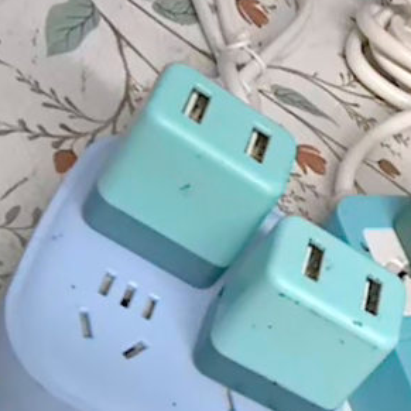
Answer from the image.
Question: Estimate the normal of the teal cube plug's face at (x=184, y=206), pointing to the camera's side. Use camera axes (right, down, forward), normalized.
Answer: x=-0.27, y=0.62, z=-0.74

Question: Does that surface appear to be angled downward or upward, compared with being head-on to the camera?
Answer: Downward

